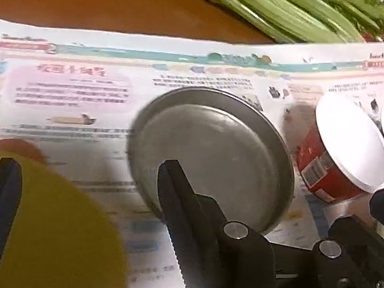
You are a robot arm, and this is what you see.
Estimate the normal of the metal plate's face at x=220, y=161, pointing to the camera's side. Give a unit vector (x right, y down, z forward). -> x=0.37, y=-0.52, z=-0.77
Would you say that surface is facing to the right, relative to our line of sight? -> Yes.
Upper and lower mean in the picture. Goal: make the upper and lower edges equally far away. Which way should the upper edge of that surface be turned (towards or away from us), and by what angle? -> Turn it towards us by 32°.
